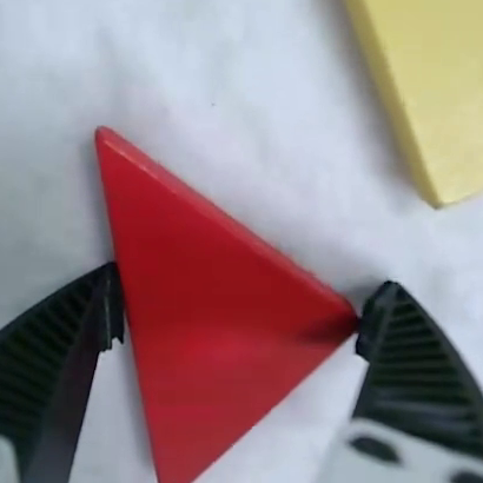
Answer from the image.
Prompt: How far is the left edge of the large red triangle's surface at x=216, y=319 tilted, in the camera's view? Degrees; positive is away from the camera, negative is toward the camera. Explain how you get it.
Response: Normal (right, down, forward): [0.08, 0.46, -0.88]
Result: -2

